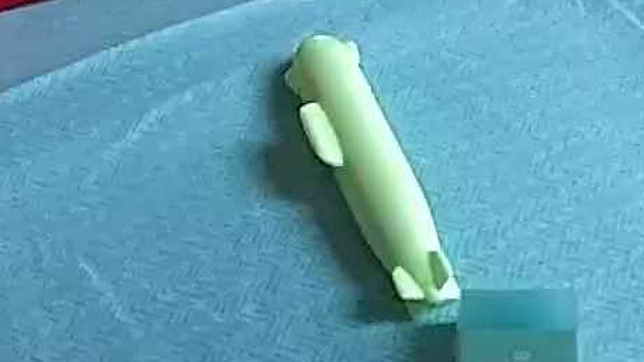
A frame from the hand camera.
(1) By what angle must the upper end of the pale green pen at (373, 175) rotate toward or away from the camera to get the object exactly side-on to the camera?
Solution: turn it toward the camera by 36 degrees
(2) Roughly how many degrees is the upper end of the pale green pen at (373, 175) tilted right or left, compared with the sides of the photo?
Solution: left by 27 degrees
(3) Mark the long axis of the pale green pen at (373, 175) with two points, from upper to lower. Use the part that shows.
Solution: (304, 38) and (444, 311)
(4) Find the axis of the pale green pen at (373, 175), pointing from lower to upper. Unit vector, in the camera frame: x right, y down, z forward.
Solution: [-0.35, -0.73, 0.58]
